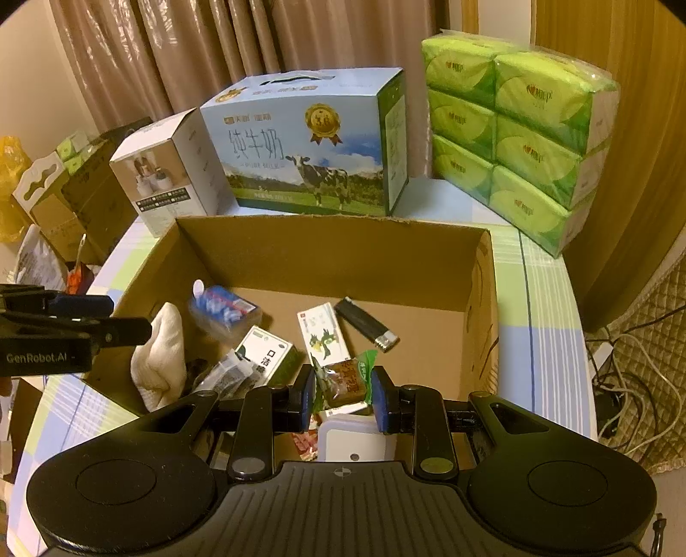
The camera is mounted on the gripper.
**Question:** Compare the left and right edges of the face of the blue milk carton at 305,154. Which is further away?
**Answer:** Left.

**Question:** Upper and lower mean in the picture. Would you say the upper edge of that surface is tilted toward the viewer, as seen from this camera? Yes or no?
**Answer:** Yes.

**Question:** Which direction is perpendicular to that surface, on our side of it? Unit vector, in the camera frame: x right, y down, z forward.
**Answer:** [-0.37, 0.74, -0.56]

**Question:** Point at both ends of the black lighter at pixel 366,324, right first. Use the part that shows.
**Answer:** 394,347 and 337,302

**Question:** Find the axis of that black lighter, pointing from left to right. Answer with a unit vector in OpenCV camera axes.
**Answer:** [0.70, 0.53, -0.48]

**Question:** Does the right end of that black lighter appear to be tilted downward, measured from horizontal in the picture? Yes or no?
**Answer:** Yes.

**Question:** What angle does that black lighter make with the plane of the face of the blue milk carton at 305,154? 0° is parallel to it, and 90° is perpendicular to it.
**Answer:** 23°.

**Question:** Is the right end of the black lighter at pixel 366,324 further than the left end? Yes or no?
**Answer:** No.

